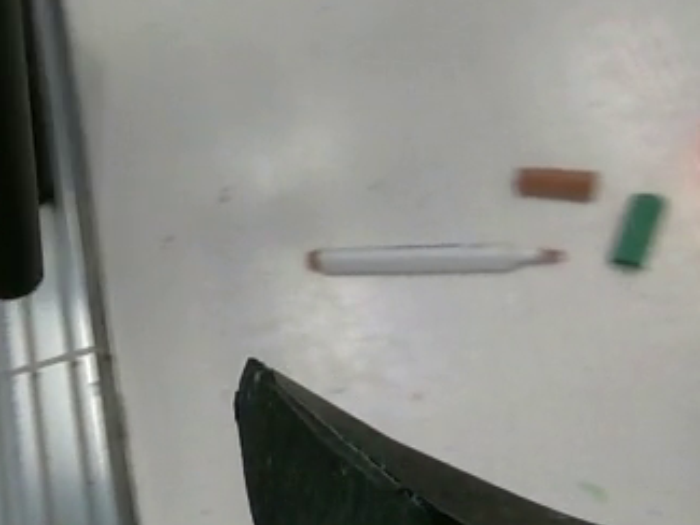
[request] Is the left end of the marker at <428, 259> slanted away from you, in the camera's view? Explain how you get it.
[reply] Ends: left <306, 263>; right <565, 255>
Axis, right to left (right, down, forward): x=-0.96, y=0.03, z=0.28
Result: Yes.
